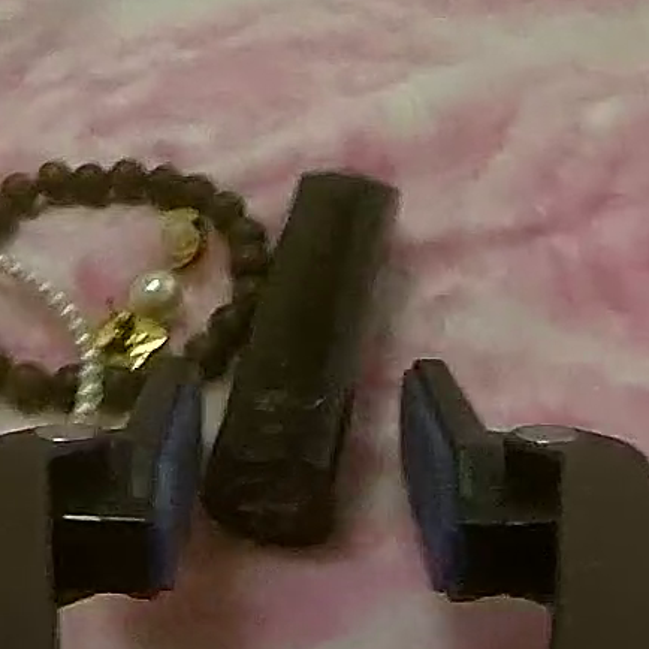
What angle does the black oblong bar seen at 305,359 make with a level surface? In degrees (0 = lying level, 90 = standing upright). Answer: 1°
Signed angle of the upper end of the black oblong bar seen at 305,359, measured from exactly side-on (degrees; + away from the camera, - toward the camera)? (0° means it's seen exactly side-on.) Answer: 41
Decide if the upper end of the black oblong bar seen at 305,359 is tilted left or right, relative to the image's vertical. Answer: right
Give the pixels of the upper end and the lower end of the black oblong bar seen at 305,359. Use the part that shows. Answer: 349,172 and 261,545
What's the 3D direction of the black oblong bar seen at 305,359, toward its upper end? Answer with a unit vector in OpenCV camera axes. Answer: (0.16, -0.73, 0.66)
